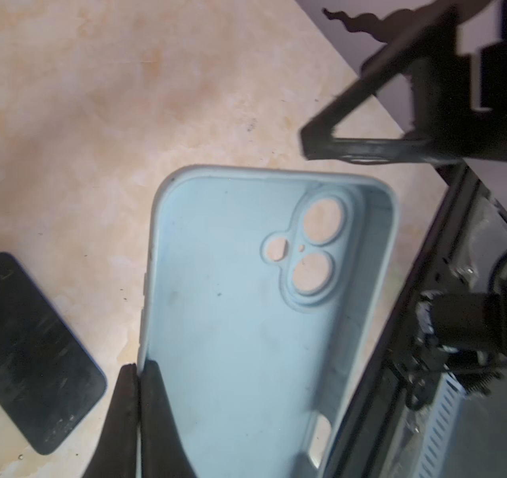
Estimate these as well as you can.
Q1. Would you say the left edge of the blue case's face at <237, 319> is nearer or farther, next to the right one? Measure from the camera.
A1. nearer

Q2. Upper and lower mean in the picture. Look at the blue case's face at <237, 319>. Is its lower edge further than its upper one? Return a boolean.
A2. true

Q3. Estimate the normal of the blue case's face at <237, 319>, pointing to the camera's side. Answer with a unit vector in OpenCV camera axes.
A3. [0.59, 0.22, -0.77]

